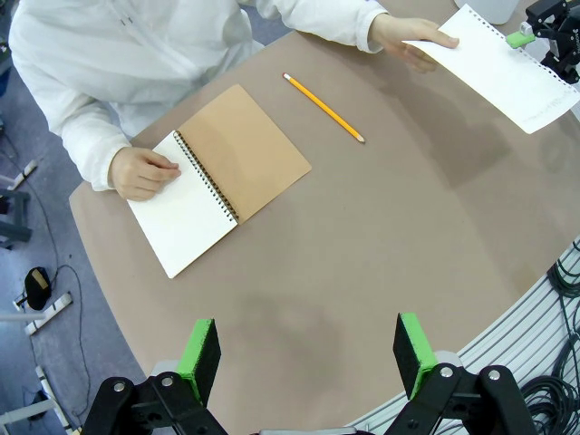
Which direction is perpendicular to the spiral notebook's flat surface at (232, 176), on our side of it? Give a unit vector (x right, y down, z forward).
[-0.13, -0.17, -0.98]
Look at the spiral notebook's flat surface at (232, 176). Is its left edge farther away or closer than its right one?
Farther away.
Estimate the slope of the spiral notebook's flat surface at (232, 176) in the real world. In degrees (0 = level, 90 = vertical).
1 degree.
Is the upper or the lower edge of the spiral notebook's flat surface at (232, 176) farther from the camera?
Upper.
